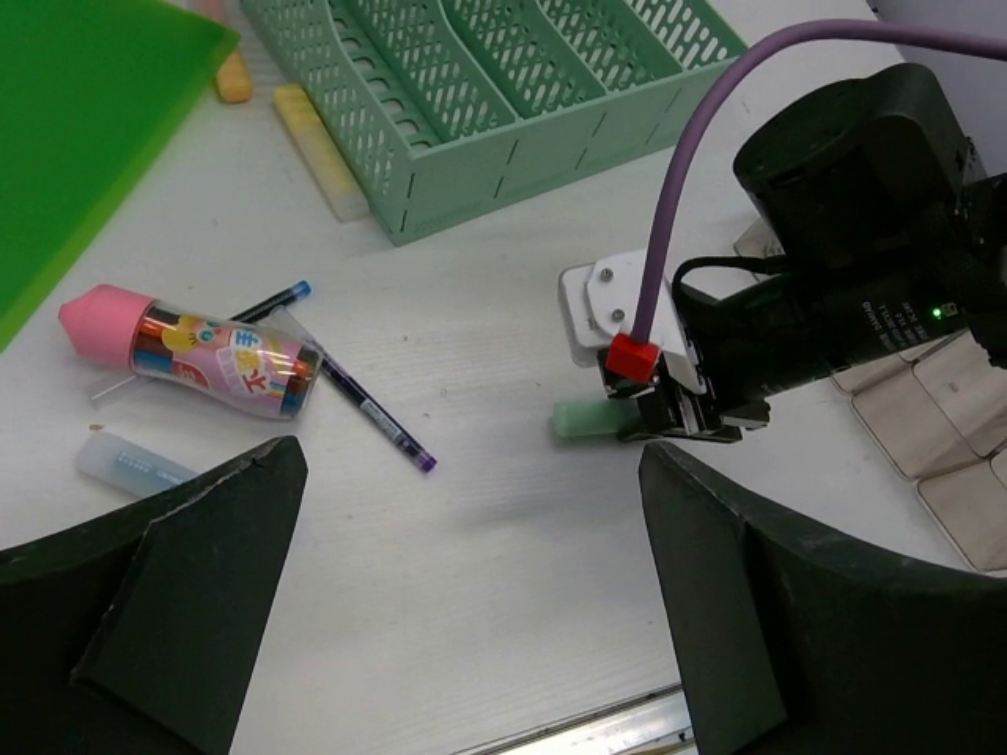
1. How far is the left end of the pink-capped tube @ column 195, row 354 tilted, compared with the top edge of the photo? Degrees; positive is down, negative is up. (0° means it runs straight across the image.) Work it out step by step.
Ends: left column 58, row 311; right column 312, row 390
Result: -17
